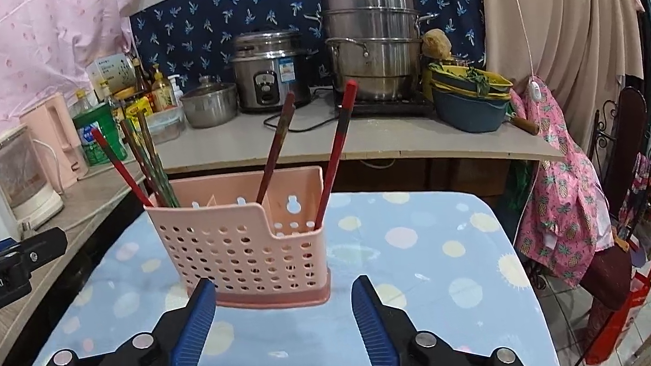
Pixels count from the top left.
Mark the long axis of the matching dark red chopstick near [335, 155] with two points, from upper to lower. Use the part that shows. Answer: [353, 80] and [316, 230]
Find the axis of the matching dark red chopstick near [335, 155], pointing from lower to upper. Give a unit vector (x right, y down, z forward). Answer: (0.20, -0.79, -0.58)
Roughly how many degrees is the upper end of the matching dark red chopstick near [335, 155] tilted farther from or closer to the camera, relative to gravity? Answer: 7° closer to the camera.
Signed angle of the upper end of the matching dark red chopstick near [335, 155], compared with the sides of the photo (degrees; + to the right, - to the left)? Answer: 14
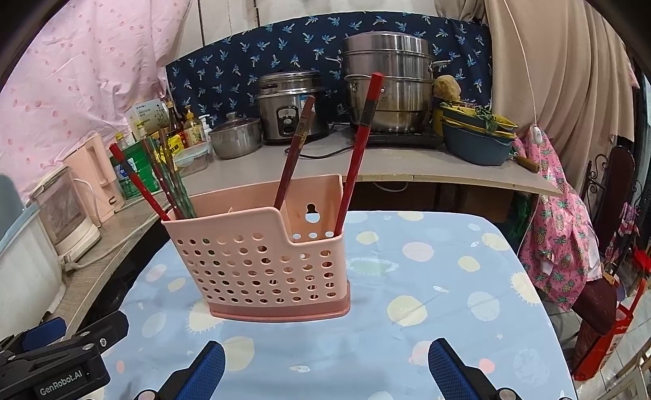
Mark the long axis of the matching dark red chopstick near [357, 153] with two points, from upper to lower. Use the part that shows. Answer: [378, 72] and [336, 236]
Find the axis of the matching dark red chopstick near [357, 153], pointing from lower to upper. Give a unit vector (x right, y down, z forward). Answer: (0.16, -0.82, -0.54)
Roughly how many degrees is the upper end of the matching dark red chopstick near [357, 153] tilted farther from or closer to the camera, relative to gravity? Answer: 6° closer to the camera.
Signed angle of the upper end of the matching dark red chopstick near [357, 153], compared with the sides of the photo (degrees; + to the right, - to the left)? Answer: 14
